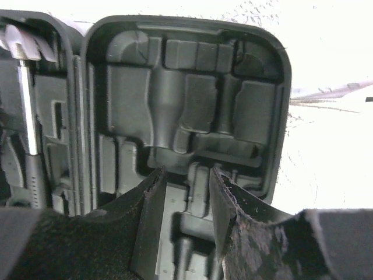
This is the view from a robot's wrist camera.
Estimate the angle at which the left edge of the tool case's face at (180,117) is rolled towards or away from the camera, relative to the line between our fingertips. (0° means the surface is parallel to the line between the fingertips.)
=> 22 degrees away from the camera
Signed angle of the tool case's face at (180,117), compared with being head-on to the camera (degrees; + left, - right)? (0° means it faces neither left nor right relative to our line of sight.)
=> 25
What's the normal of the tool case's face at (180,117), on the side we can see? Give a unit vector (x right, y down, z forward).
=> (-0.39, 0.21, -0.90)
